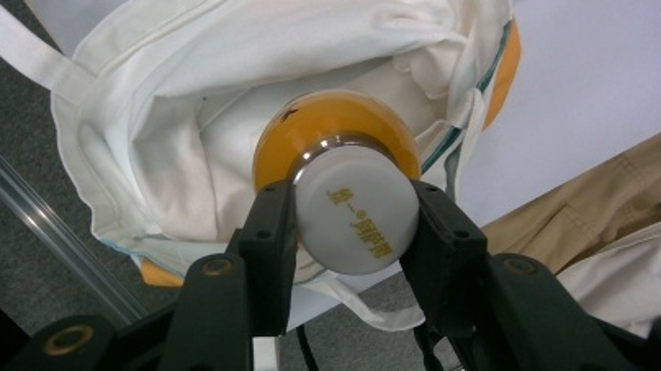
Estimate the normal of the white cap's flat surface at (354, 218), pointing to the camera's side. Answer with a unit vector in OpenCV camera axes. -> x=0.02, y=0.22, z=-0.98
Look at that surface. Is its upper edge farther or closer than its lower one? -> Closer
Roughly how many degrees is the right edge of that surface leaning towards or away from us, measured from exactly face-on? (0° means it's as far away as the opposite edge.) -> Away from us by 5°
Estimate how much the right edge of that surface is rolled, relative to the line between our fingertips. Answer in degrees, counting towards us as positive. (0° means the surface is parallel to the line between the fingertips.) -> 1
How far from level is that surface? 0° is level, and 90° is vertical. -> 5°
